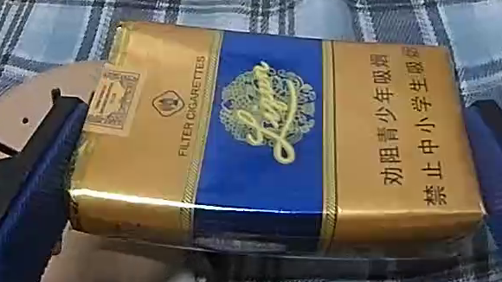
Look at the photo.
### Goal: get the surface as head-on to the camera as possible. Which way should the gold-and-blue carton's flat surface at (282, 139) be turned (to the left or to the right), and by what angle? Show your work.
Normal (right, down, forward): x=0.01, y=-0.56, z=-0.83
Result: turn it to the left by 4 deg

